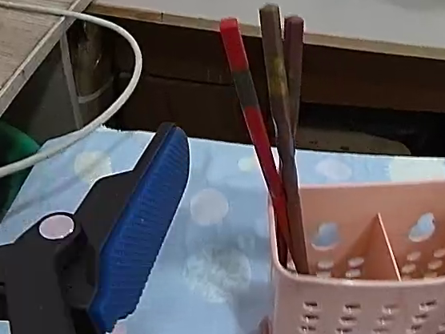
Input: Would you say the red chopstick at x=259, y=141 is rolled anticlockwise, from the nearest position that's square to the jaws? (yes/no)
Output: Yes
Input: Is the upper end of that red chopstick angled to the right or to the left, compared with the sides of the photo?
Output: To the left
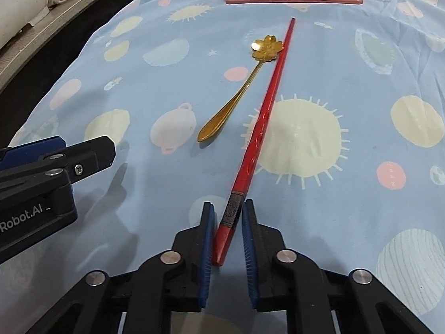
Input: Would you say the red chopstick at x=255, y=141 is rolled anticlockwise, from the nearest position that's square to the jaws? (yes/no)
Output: No
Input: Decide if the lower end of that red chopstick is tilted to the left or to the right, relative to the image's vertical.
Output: To the left
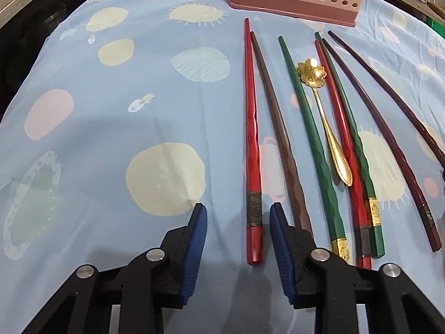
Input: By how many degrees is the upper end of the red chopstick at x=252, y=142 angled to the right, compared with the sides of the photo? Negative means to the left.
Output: -2
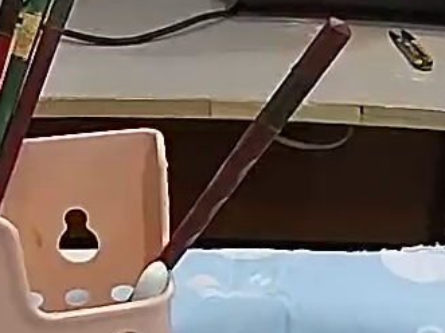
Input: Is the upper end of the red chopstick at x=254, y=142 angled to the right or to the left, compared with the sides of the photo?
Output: To the right
